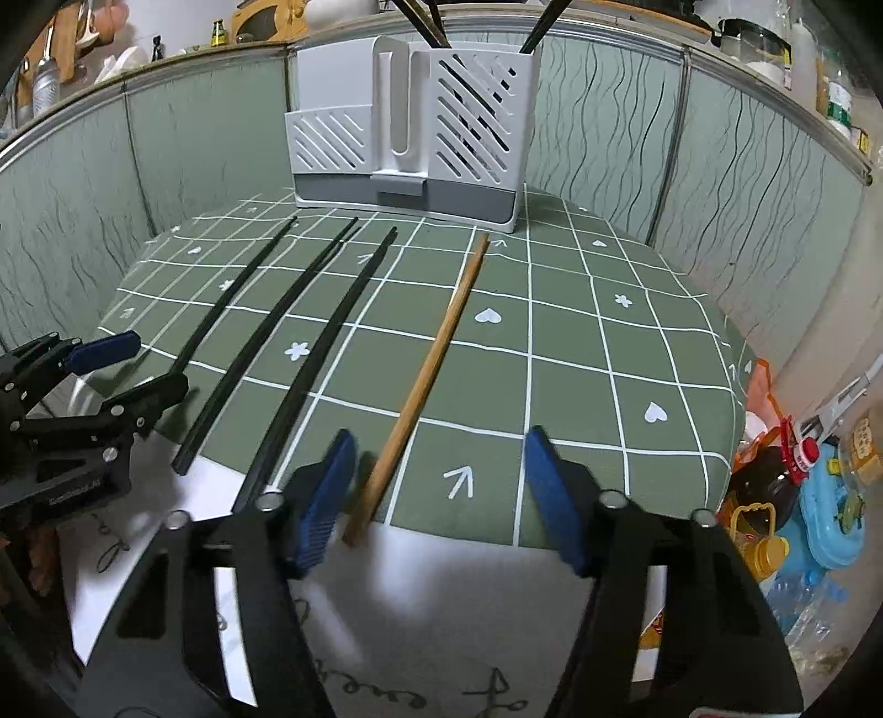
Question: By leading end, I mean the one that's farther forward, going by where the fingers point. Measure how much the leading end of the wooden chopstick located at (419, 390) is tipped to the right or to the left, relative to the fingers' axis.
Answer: right by 20 deg

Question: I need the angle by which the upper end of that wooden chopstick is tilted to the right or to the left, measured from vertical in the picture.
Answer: right by 24 deg

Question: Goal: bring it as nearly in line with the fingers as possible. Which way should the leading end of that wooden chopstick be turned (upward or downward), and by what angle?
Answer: turn it down by 31 deg

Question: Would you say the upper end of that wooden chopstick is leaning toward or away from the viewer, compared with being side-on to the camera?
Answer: away

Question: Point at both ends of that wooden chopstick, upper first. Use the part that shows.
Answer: (489, 233) and (350, 545)

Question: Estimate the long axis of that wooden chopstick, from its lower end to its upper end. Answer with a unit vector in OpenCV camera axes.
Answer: [0.29, -0.69, 0.66]

